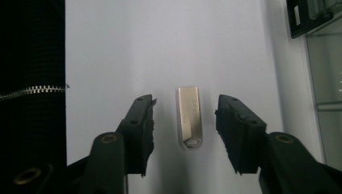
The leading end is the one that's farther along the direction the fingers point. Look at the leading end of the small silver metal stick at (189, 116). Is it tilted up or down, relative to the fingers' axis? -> up
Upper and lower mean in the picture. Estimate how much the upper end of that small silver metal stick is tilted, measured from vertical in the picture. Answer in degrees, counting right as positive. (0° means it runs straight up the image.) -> -5
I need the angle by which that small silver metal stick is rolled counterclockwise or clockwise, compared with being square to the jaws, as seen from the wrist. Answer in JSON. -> {"direction": "counterclockwise", "degrees": 5}
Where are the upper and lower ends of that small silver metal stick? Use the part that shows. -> (186, 87) and (192, 147)
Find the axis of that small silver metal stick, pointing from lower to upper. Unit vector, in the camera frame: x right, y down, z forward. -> [-0.08, -0.99, 0.09]
